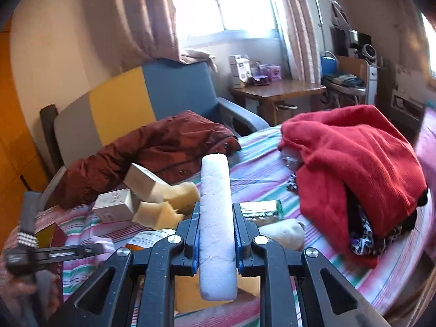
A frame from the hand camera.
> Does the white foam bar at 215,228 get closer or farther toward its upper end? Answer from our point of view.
farther
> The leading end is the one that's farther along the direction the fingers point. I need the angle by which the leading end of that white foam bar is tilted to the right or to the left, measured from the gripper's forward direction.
left by 1 deg
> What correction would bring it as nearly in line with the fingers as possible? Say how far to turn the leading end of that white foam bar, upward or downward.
turn it down by 33 deg
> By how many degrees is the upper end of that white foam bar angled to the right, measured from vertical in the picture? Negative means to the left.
-1
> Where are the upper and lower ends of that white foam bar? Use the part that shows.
214,154 and 216,301
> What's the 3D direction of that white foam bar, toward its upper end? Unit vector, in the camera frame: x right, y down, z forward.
[-0.02, -0.74, 0.67]
